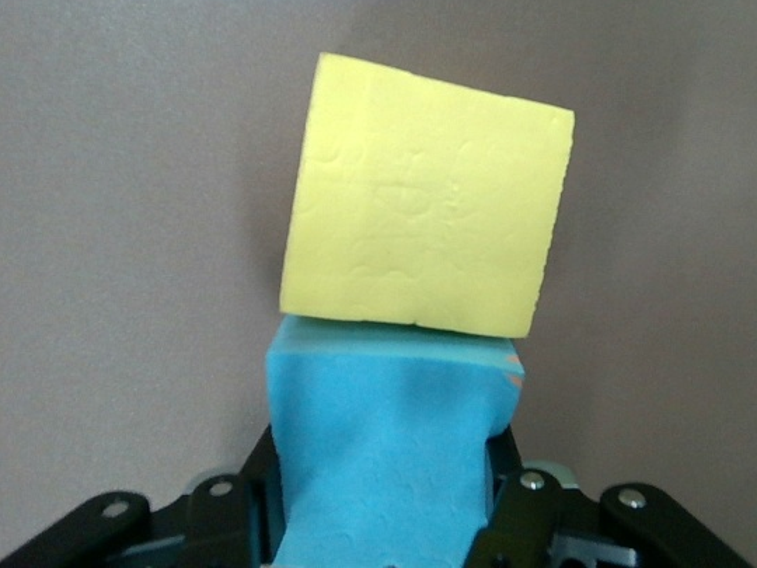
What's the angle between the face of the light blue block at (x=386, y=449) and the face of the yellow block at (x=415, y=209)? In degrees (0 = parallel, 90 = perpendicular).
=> 9 degrees
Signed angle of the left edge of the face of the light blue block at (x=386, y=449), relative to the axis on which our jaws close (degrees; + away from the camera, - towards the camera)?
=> -5
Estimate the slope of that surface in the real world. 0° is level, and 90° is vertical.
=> 6 degrees
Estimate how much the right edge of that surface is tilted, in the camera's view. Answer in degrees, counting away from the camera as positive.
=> 2
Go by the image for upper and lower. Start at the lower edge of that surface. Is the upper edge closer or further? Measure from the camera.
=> closer
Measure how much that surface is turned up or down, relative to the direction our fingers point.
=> 4 degrees down
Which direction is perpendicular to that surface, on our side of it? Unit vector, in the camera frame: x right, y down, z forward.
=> (0.01, 0.27, -0.96)
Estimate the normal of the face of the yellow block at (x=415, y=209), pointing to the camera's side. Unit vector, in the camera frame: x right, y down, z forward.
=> (0.16, 0.27, -0.95)
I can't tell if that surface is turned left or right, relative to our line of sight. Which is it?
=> right
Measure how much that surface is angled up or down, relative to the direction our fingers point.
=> 4 degrees down
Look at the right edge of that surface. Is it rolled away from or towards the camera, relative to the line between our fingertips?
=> away from the camera
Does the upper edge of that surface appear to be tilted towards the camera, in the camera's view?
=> yes
